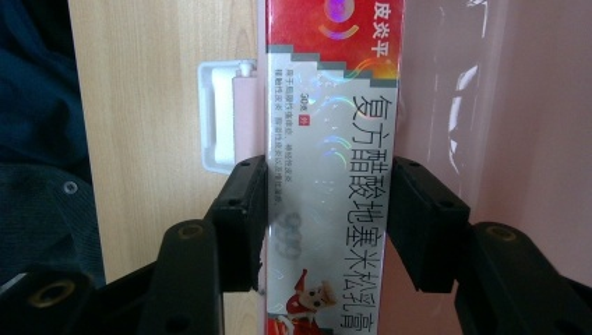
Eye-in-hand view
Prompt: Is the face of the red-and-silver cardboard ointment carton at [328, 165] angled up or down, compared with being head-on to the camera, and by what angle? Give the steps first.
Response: Normal (right, down, forward): [-0.06, 0.17, -0.98]
Result: down by 9°

